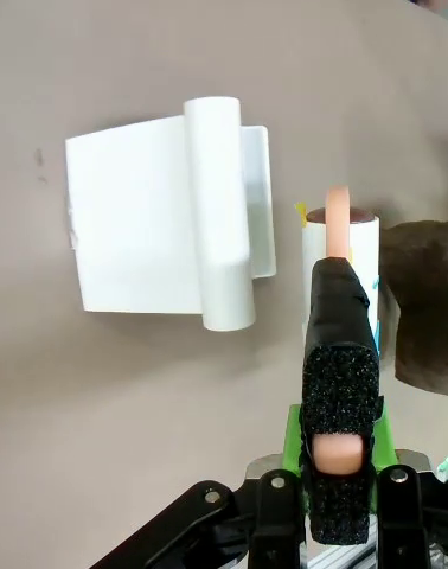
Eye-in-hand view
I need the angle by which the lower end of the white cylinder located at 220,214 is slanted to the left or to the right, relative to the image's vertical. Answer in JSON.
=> {"direction": "right", "degrees": 3}
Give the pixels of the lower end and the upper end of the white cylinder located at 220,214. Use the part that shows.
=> 229,330 and 215,97
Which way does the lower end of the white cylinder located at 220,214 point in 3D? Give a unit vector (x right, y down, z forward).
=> (0.08, 0.97, 0.23)
